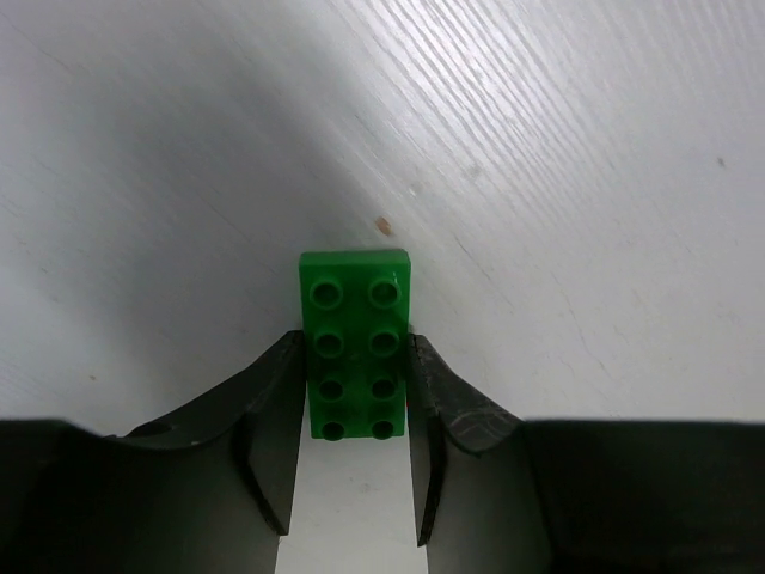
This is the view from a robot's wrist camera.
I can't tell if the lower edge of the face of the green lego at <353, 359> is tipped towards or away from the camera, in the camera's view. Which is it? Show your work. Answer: Normal (right, down, forward): (0.07, 0.39, -0.92)
Result: away from the camera
